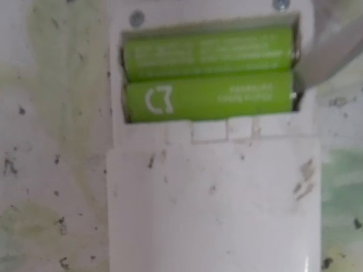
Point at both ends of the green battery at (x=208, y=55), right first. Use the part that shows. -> (x=294, y=46) and (x=123, y=63)
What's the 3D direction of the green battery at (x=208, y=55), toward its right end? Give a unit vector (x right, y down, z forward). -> (0.97, -0.08, -0.21)
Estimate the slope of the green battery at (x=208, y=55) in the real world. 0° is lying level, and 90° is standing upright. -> 3°
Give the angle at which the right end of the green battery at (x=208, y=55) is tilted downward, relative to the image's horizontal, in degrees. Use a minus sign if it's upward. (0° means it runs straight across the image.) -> -6
